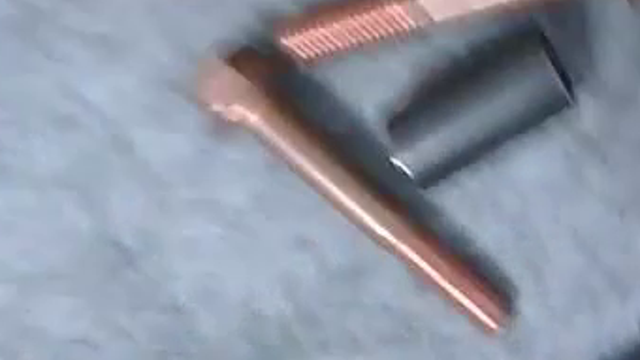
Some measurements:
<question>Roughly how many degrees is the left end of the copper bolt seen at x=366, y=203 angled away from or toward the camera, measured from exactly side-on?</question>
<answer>Away by 1 deg.</answer>
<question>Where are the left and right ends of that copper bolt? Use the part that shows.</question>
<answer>x=206, y=64 and x=504, y=324</answer>
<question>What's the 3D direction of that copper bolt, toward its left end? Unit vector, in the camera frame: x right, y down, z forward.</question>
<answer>x=-0.75, y=-0.66, z=0.07</answer>
